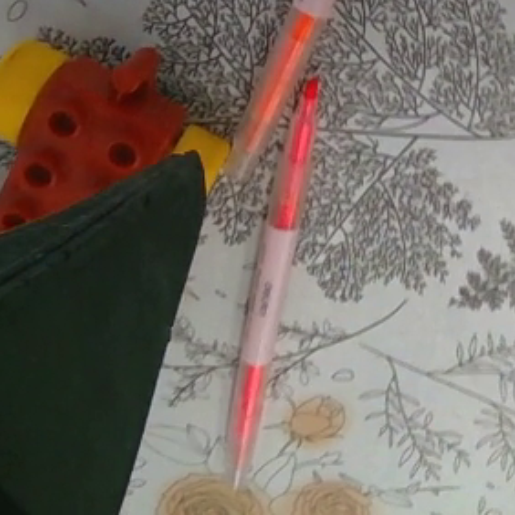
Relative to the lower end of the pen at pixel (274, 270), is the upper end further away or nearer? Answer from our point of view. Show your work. Ends: upper (312, 76); lower (231, 488)
Axis, lower to upper (right, down, forward): (0.14, -0.83, -0.54)
Result: Nearer.
